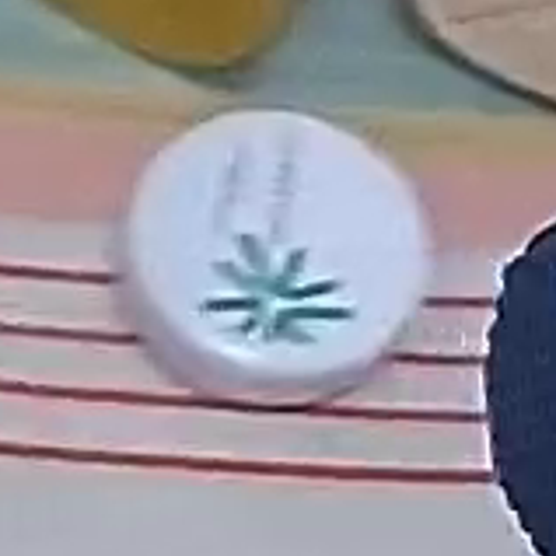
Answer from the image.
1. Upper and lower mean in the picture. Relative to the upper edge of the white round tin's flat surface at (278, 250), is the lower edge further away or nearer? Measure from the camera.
Nearer.
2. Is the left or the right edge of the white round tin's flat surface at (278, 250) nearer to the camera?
Left.
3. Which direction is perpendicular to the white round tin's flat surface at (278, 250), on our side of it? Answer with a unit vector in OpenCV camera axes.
(0.24, -0.47, -0.85)
